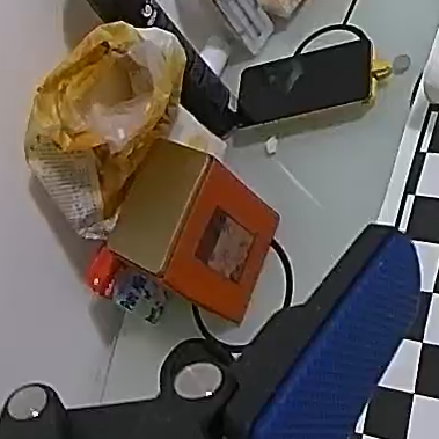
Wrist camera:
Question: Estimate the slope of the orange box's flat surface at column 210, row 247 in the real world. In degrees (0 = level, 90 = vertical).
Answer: 88°

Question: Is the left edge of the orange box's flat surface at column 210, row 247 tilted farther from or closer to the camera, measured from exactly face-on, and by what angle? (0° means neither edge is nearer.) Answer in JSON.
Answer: {"direction": "closer", "degrees": 47}

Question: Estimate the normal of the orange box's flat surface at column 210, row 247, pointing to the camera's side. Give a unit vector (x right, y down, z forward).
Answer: x=0.71, y=0.25, z=-0.66

